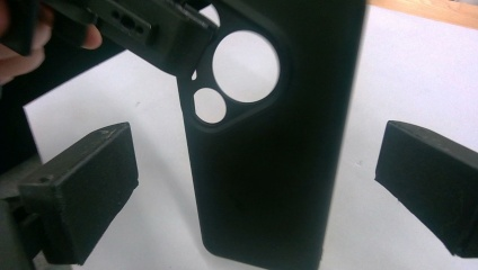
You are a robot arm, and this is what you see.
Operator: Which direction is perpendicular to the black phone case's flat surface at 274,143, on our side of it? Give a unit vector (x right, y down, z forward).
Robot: x=-0.31, y=0.48, z=-0.82
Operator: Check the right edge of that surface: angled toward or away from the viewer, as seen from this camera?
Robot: Toward.
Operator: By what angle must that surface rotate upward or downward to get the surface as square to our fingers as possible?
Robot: Turn it 12° up.
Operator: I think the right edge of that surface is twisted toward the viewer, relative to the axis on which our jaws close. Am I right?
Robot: Yes.
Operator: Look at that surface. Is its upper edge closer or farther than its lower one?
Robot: Closer.
